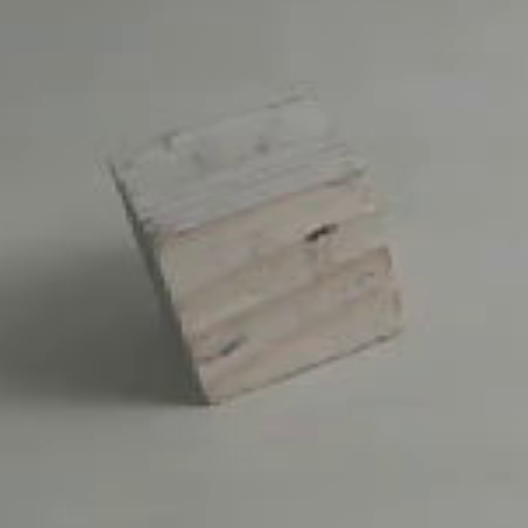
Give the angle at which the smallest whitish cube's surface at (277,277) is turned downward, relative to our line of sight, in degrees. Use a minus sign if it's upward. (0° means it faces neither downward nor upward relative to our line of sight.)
27
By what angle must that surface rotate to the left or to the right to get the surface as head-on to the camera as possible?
turn it 17 deg to the left
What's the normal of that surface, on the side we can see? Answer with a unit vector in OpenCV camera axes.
x=0.25, y=0.43, z=-0.87
